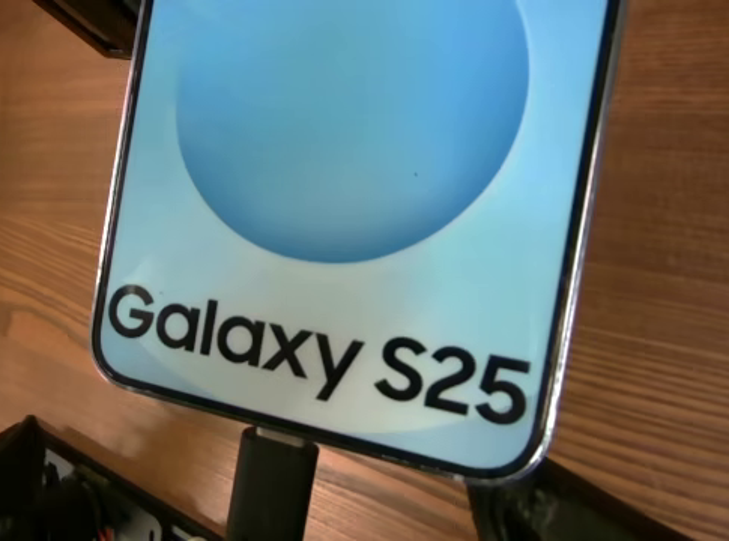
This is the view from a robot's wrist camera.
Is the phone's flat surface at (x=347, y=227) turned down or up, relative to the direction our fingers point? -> Up.
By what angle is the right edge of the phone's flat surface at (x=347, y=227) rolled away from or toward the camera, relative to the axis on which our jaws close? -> 18 degrees toward the camera.
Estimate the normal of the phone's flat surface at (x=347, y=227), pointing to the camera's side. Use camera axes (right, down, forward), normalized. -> x=-0.09, y=-0.06, z=-0.99
